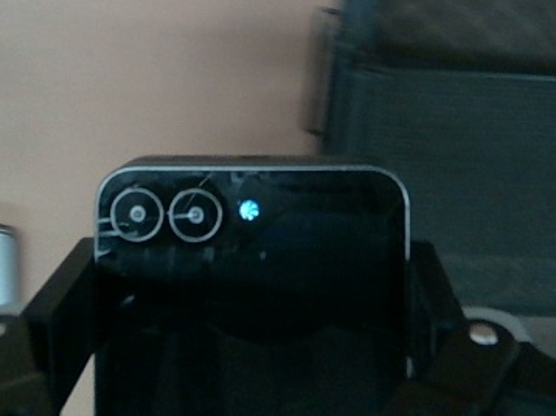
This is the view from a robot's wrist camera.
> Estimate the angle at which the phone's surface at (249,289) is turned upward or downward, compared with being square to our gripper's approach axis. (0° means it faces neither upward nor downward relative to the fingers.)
6 degrees upward
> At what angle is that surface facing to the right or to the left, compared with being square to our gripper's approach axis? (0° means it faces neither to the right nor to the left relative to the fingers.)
1 degree to the right
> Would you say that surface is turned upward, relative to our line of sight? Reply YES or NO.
NO
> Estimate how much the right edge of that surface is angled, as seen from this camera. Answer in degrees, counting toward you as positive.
3
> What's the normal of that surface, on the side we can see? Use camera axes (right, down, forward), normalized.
x=-0.01, y=0.27, z=-0.96
